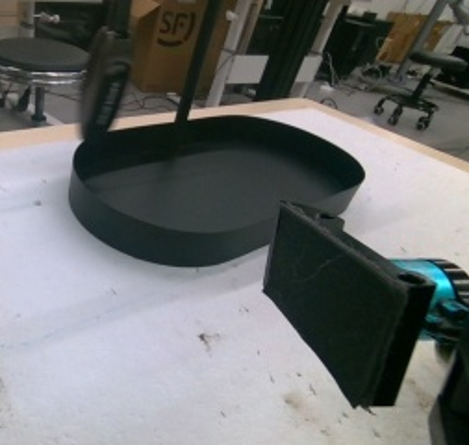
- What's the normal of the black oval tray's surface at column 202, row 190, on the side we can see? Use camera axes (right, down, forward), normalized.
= (0.33, -0.80, -0.51)
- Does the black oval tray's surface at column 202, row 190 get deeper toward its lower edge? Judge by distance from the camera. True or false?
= false
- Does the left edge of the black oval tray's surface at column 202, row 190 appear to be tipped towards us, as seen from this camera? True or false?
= true
